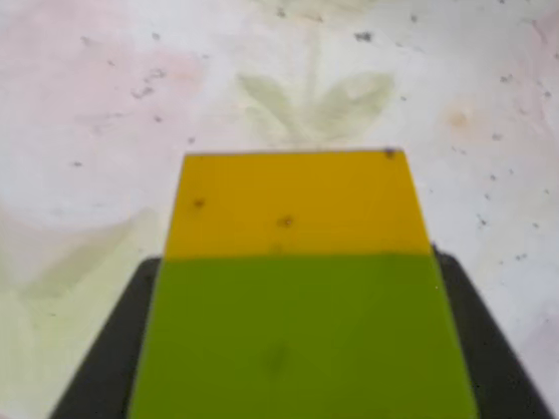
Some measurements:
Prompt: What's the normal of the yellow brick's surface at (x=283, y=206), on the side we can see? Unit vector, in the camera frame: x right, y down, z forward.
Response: (-0.02, -0.71, -0.70)

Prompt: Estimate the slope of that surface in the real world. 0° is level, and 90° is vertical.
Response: 85 degrees

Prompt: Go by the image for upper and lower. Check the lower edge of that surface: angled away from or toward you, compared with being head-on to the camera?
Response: toward

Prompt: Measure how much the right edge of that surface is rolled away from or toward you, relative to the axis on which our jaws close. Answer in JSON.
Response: {"direction": "toward", "degrees": 1}

